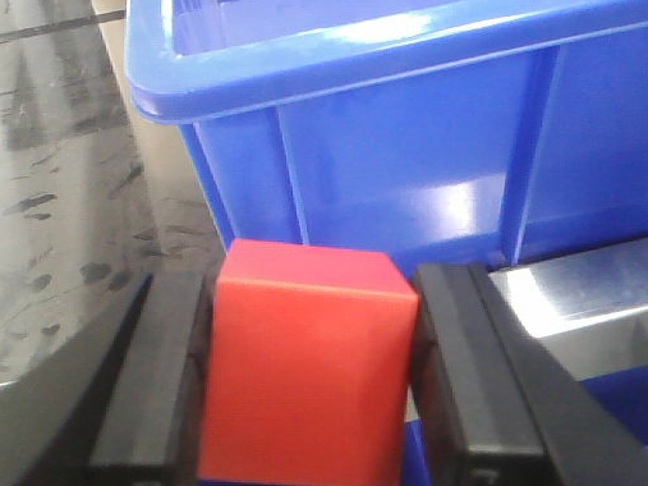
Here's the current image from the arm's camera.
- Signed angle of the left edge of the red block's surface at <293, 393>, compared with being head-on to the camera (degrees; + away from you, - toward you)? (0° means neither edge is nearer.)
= 3
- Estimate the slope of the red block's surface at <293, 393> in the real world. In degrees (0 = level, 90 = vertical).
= 48 deg
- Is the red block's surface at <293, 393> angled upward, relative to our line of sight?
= no
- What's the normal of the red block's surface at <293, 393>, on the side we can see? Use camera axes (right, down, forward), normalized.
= (-0.01, 0.18, -0.98)
